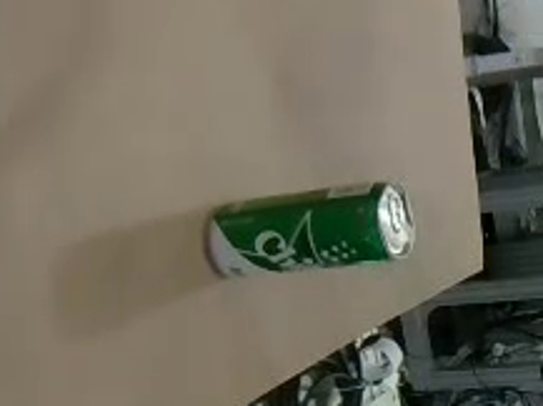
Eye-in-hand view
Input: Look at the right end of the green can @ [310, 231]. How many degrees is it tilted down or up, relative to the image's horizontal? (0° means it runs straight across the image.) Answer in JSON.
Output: {"direction": "up", "degrees": 7}
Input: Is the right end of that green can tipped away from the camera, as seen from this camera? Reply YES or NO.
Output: NO
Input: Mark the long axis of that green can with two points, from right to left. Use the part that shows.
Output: [413, 219] and [207, 245]
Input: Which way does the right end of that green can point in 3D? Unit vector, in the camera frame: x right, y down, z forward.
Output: (0.85, -0.12, -0.51)
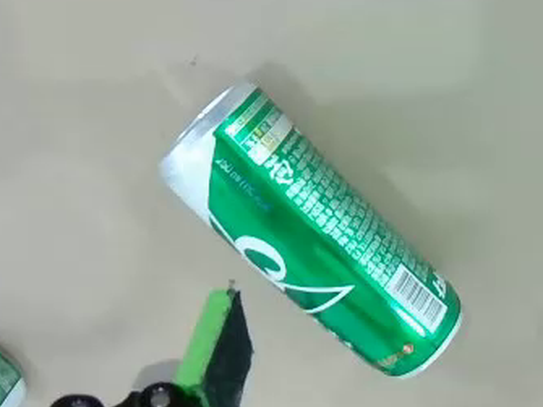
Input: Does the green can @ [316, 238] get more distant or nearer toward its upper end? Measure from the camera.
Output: Nearer.
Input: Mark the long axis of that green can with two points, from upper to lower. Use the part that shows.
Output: [199, 114] and [438, 355]
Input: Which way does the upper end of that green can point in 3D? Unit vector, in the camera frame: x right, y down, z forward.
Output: (-0.68, -0.71, -0.18)
